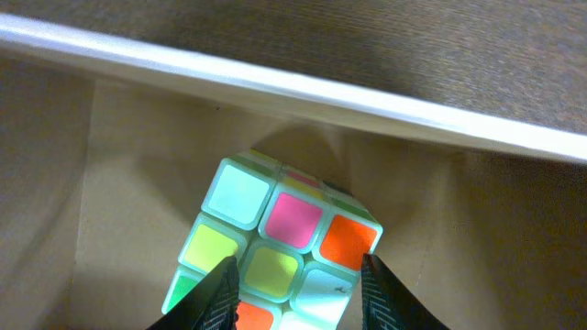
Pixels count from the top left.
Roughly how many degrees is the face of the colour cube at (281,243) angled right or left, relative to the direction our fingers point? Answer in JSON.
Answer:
{"direction": "right", "degrees": 3}
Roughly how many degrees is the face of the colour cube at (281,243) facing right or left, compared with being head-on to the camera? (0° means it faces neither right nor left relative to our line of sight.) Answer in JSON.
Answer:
{"direction": "right", "degrees": 1}
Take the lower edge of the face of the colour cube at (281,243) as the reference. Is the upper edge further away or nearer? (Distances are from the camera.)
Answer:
nearer
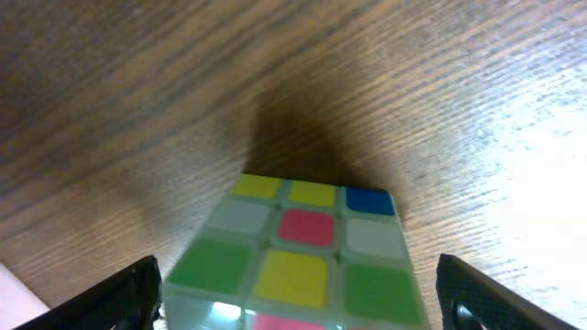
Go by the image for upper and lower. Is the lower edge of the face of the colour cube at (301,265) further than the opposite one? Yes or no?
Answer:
no
